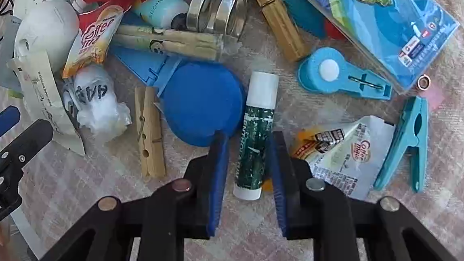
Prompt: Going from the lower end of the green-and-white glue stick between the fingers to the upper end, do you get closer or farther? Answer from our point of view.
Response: Closer

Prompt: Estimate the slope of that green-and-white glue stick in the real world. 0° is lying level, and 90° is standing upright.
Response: 1°

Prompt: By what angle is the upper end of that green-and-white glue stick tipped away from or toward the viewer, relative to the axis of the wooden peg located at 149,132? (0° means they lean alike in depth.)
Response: 2° toward

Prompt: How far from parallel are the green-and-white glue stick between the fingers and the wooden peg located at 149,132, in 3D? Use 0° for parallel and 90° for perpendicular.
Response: 13°

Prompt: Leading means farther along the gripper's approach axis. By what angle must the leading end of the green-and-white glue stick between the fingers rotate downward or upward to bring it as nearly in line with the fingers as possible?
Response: Turn it 71° down

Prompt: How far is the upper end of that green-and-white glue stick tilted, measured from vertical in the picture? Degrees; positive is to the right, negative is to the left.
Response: 9

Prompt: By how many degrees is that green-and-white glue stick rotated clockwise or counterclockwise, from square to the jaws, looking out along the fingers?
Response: 9° CW

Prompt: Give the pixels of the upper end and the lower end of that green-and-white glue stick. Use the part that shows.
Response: 265,71 and 244,200

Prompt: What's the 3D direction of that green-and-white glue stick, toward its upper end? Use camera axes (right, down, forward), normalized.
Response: x=0.14, y=-0.98, z=-0.17

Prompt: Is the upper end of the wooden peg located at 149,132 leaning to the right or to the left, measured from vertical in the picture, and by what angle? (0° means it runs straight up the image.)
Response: 5° left

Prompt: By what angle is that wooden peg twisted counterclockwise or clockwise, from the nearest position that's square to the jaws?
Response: 5° CCW

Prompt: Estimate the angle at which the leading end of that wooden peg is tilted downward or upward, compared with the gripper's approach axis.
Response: 69° up

